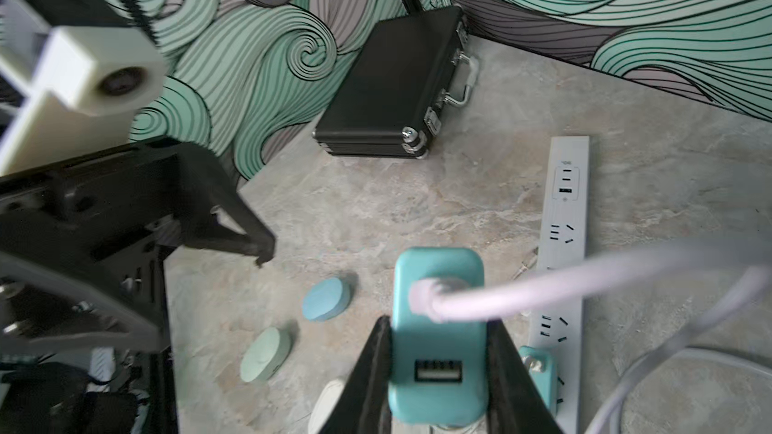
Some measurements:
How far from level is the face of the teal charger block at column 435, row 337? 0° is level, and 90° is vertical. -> 35 deg
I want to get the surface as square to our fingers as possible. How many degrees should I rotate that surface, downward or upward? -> Turn it down by 34 deg
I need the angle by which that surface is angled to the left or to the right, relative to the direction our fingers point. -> Left by 4 deg
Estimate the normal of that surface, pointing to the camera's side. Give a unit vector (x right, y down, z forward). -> (-0.22, 0.05, -0.97)
